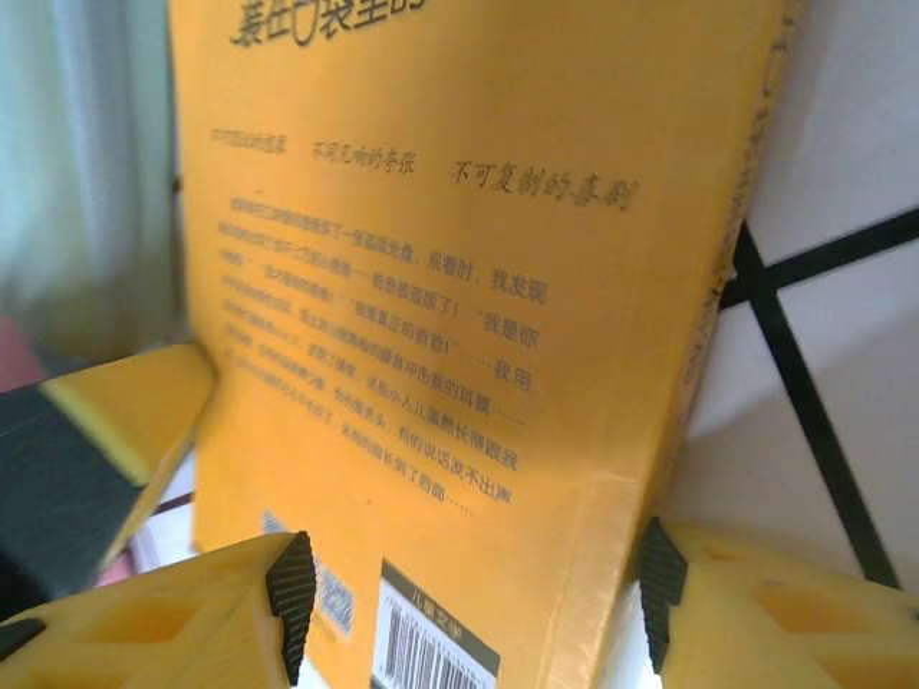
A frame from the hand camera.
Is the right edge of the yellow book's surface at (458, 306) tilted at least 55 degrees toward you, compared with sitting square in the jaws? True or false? false
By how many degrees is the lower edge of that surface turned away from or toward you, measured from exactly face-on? away by 7 degrees
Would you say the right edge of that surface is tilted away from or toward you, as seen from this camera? toward
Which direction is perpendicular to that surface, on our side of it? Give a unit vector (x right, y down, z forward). x=-0.65, y=0.15, z=-0.74
